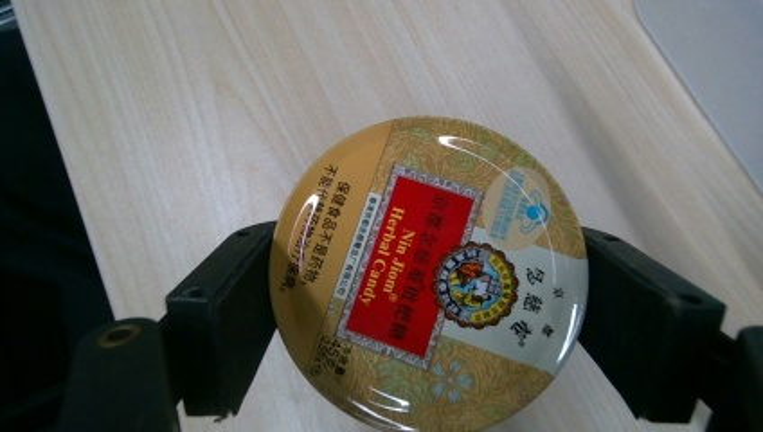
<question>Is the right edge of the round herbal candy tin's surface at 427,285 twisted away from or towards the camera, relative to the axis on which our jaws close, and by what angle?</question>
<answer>4 degrees towards the camera</answer>
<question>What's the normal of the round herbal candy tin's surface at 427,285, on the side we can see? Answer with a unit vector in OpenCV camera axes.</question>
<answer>x=-0.06, y=-0.16, z=-0.99</answer>
